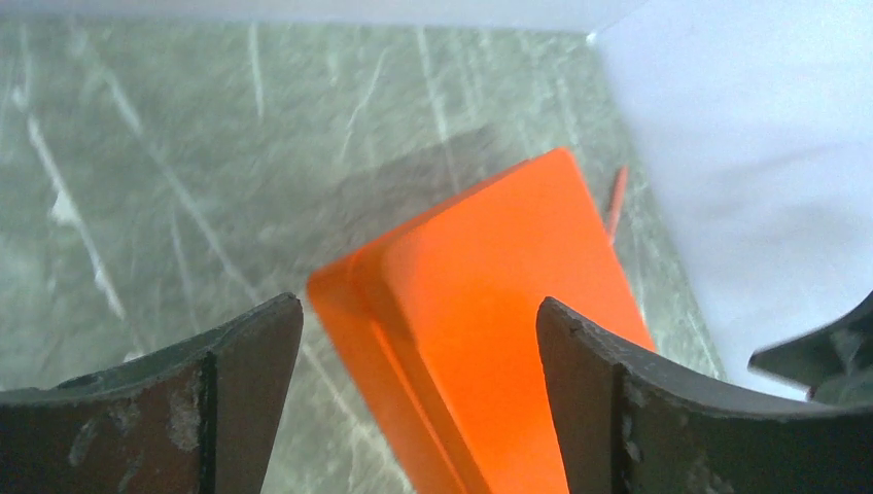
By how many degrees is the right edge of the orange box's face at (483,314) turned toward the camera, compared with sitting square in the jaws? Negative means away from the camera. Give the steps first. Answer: Normal (right, down, forward): x=0.65, y=-0.20, z=-0.74
Line between the fingertips: x=1.00, y=0.01, z=0.00
Result: -40
